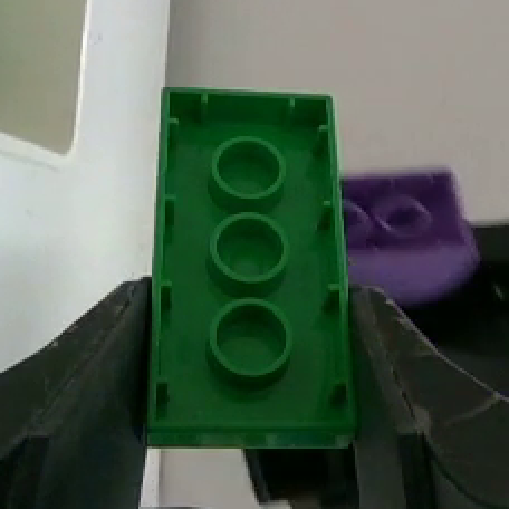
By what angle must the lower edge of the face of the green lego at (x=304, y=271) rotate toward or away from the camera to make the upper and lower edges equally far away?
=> turn it away from the camera by 29°
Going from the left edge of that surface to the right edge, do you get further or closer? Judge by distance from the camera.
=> further
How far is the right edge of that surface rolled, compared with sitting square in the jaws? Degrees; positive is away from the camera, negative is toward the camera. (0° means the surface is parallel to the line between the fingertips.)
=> 9
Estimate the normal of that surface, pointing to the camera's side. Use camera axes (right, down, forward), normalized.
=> (0.10, -0.50, -0.86)
